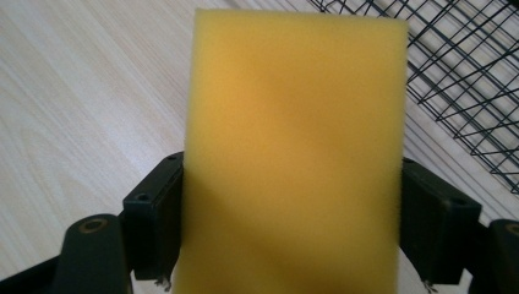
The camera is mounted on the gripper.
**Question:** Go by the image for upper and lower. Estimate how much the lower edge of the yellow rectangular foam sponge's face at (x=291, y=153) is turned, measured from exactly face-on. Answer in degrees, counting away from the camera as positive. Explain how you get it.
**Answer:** Normal (right, down, forward): (-0.01, 0.00, -1.00)
Result: 1

